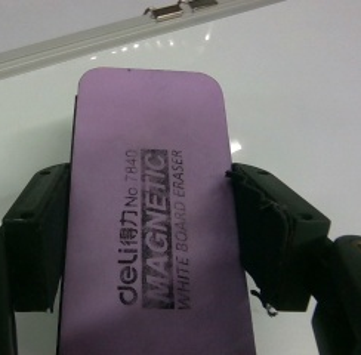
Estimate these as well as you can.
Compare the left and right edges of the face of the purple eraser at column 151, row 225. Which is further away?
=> right
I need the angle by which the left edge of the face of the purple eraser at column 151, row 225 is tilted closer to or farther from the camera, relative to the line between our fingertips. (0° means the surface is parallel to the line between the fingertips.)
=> 4° closer
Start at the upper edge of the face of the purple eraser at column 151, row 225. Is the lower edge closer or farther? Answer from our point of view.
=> closer
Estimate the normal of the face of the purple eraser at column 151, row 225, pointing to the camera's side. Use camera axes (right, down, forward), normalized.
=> [0.23, -0.37, -0.90]
